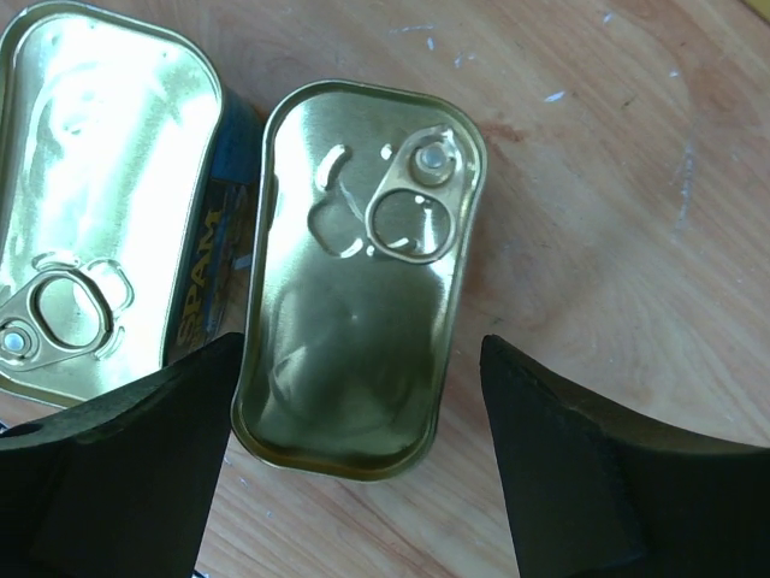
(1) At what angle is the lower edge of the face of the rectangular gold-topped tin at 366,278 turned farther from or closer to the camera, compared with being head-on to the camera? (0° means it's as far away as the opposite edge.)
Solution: farther by 8°
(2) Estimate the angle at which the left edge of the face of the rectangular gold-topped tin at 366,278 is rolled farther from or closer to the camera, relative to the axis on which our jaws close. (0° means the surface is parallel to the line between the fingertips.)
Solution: farther by 2°
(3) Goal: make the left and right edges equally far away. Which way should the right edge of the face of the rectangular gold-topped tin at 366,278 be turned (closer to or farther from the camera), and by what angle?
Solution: turn it farther from the camera by 4°
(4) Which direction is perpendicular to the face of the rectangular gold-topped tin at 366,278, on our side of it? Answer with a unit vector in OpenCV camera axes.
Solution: [-0.03, 0.16, -0.99]
